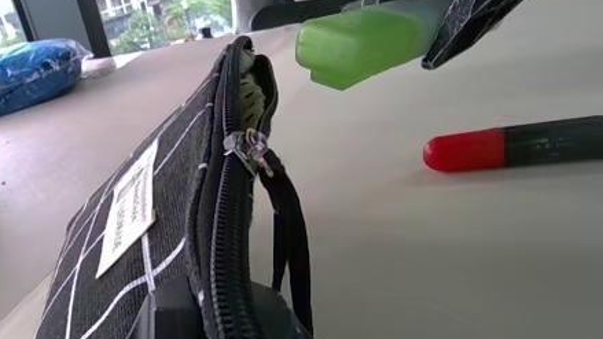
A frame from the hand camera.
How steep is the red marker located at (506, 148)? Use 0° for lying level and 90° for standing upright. 1°
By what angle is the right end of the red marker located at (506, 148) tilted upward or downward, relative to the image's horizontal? up by 6°
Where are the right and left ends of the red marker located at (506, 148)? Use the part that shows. (602, 137) and (423, 157)
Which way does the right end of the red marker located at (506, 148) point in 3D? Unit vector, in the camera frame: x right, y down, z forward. (0.98, -0.09, -0.19)
